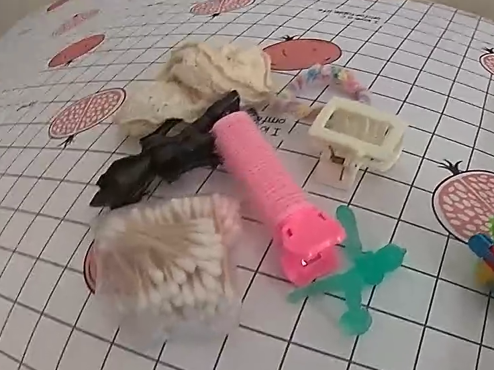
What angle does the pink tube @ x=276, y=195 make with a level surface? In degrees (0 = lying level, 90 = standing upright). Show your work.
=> Ends: upper x=222, y=118; lower x=331, y=273
Axis, lower to upper (right, down, forward): x=-0.45, y=-0.65, z=0.61
Up: x=-0.12, y=-0.70, z=-0.71
Result: 4°
